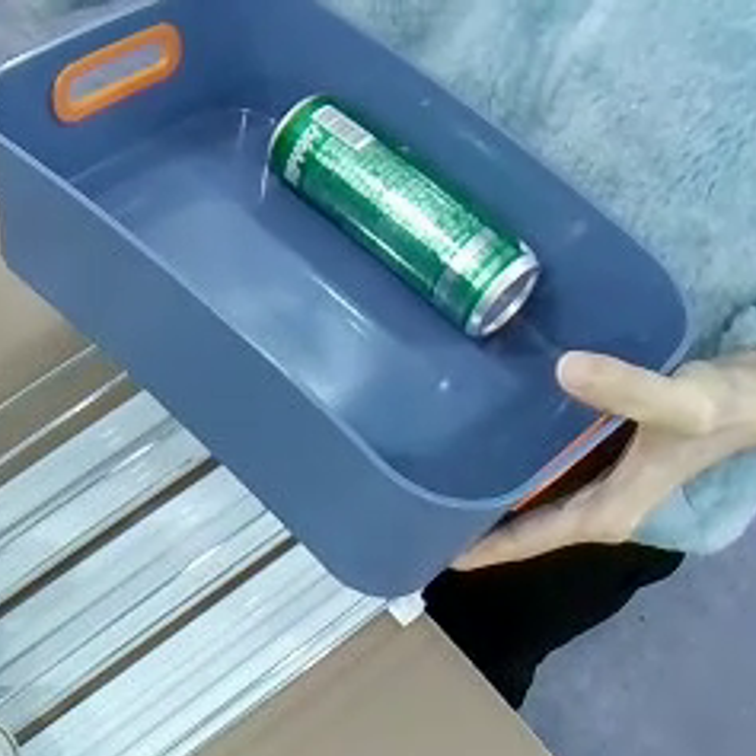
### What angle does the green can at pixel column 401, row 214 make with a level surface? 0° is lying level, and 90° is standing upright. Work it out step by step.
Ends: right column 516, row 313; left column 280, row 121
Axis, left to right (right, down, forward): x=0.71, y=0.65, z=-0.26
Up: x=0.19, y=-0.58, z=-0.79
Result: 2°.

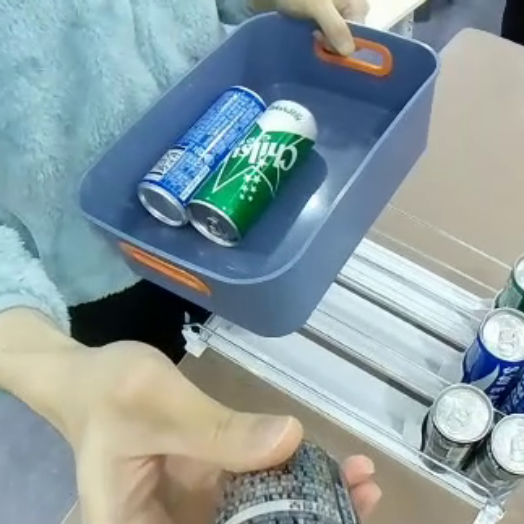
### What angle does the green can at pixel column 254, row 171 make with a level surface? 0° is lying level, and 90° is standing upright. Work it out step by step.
Ends: upper column 307, row 110; lower column 203, row 235
Axis, lower to upper (right, down, forward): x=0.54, y=-0.75, z=0.39
Up: x=-0.12, y=-0.56, z=-0.82
Result: 2°.

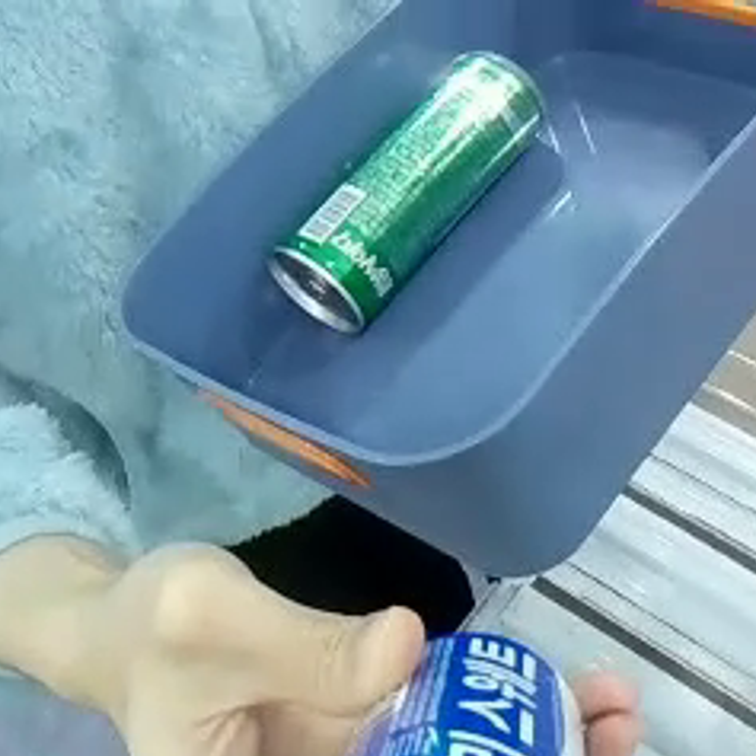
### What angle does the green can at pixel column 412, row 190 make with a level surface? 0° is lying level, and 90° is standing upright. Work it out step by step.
Ends: lower column 305, row 312; upper column 525, row 74
Axis, upper to lower (right, down, forward): x=-0.60, y=0.75, z=-0.28
Up: x=-0.34, y=-0.54, z=-0.77
Result: 1°.

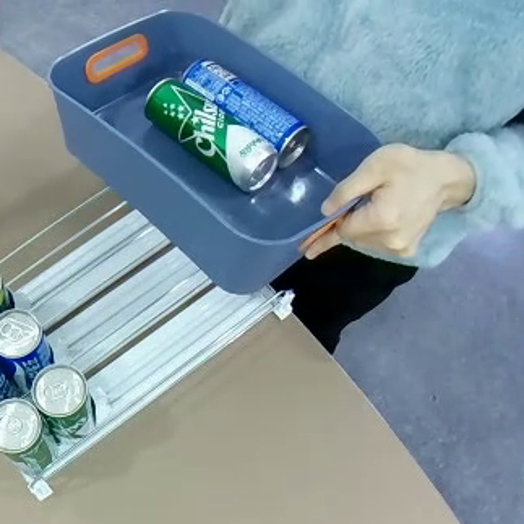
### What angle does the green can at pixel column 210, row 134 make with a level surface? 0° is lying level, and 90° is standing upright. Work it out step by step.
Ends: left column 148, row 94; right column 271, row 177
Axis, right to left (right, down, forward): x=-0.75, y=-0.62, z=0.24
Up: x=0.19, y=-0.48, z=-0.85
Result: 3°.

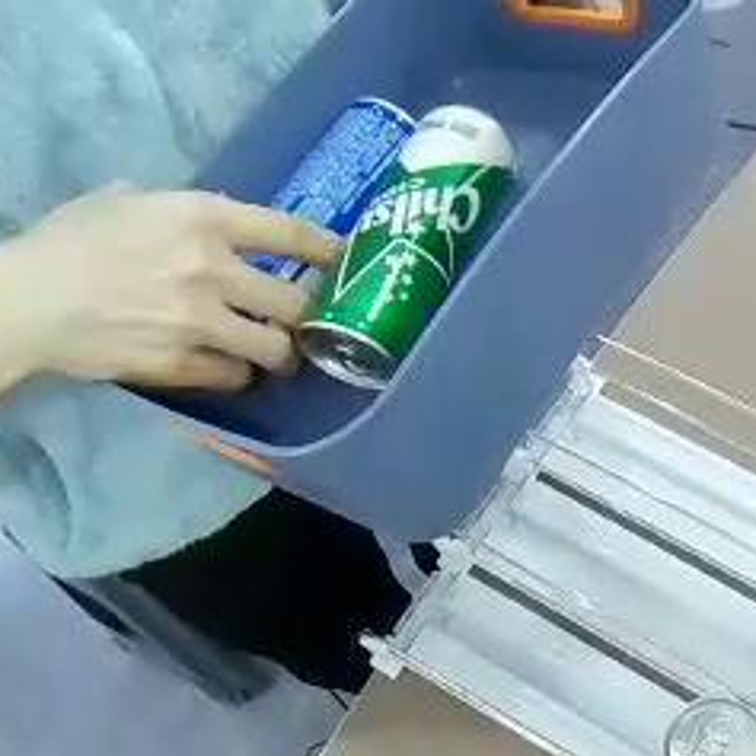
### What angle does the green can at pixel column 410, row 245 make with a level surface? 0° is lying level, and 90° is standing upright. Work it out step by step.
Ends: upper column 491, row 117; lower column 335, row 375
Axis, lower to upper (right, down, forward): x=0.44, y=-0.84, z=0.32
Up: x=-0.33, y=-0.51, z=-0.79
Result: 2°.

